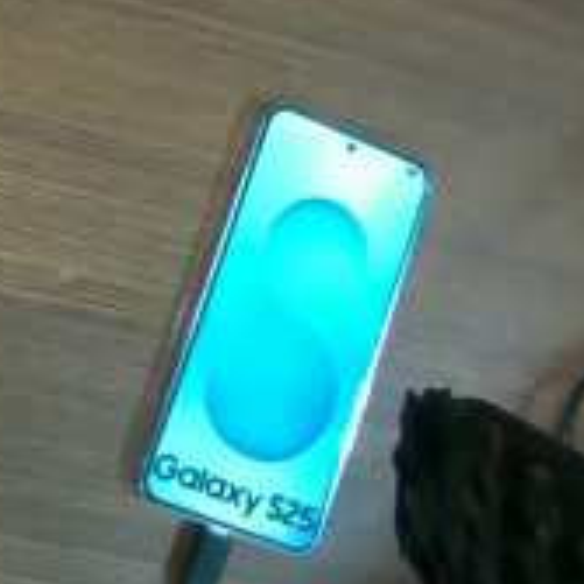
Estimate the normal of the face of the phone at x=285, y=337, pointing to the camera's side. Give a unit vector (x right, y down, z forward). x=0.48, y=0.10, z=-0.87
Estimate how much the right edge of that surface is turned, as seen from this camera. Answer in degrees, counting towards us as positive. -28
